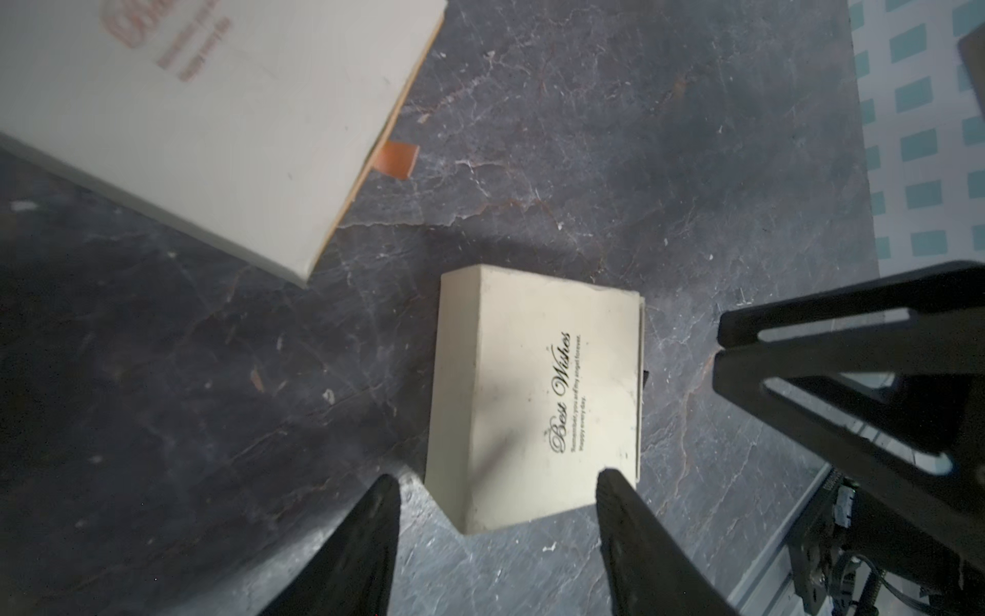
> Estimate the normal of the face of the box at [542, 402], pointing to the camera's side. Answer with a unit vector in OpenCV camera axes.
x=0.47, y=-0.03, z=-0.88
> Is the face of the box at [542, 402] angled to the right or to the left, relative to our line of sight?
right
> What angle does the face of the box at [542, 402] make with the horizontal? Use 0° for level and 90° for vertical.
2 degrees
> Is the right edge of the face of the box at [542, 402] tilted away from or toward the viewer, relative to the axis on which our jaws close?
away
